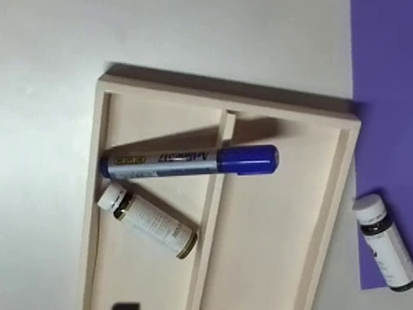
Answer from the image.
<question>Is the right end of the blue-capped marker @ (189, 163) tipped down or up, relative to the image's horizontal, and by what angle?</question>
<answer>up by 3°</answer>
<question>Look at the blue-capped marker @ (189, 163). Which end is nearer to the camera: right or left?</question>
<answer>right</answer>
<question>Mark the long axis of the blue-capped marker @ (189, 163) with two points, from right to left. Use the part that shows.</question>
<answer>(278, 158) and (99, 168)</answer>
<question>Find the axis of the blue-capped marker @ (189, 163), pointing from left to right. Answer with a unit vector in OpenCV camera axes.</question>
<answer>[0.96, -0.06, -0.27]</answer>
